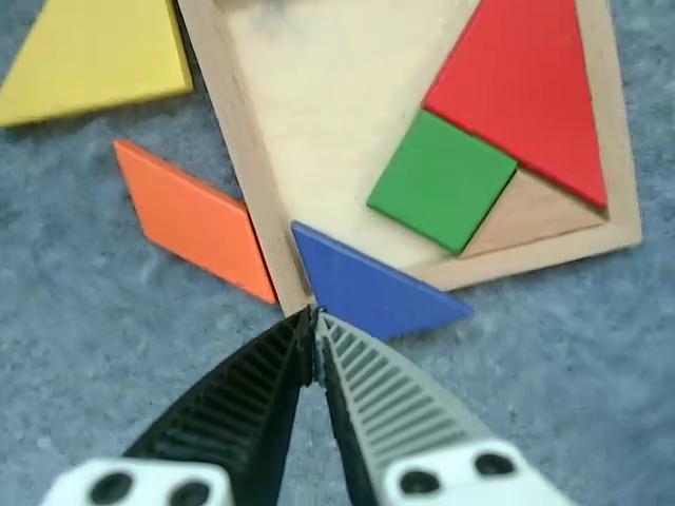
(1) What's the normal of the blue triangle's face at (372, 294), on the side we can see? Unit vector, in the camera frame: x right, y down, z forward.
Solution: x=-0.06, y=0.24, z=-0.97
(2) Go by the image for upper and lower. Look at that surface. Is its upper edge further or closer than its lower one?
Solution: closer
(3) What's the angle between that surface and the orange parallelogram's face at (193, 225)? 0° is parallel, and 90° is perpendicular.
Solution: 2°
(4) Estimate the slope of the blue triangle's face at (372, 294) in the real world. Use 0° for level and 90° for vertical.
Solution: 2°
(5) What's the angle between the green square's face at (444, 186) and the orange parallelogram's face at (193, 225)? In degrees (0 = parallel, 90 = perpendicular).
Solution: 1°
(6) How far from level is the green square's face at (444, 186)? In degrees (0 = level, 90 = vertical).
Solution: 2°
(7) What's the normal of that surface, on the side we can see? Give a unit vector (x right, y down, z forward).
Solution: x=-0.05, y=0.24, z=-0.97
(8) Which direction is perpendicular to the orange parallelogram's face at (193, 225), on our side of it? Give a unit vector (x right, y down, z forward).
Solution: x=-0.03, y=0.25, z=-0.97
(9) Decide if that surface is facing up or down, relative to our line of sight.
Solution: down
